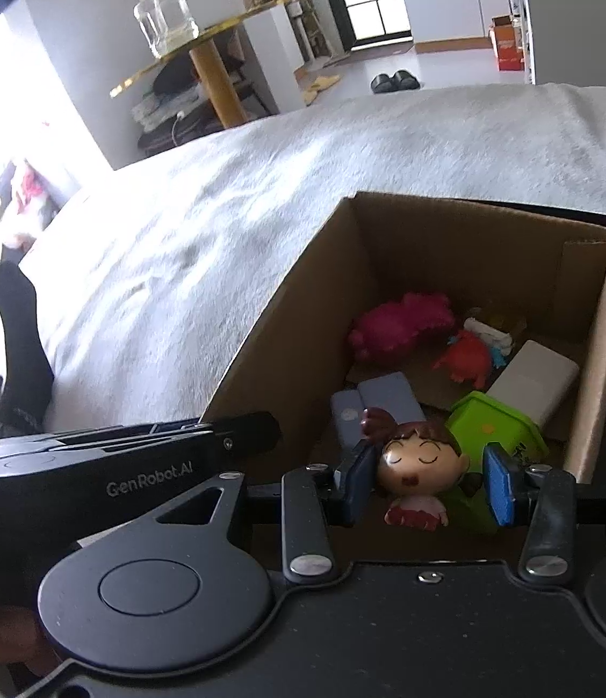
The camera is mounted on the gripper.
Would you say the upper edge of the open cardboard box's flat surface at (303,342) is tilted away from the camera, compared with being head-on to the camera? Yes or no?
no
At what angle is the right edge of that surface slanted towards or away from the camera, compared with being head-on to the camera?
49° away
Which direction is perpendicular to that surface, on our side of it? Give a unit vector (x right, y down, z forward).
[0.75, 0.18, -0.64]
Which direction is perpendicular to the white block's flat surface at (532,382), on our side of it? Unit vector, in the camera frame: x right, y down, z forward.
[-0.41, -0.57, -0.71]
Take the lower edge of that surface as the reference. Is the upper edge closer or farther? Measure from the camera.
farther
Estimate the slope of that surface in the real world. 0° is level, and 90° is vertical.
1°
